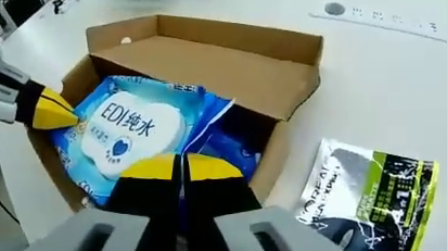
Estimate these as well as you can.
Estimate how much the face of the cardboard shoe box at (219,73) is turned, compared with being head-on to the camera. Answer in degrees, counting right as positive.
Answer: 6
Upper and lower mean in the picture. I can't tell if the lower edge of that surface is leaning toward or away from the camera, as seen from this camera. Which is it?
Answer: Toward
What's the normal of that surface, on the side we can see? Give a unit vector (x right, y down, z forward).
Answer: (0.06, -0.82, -0.56)
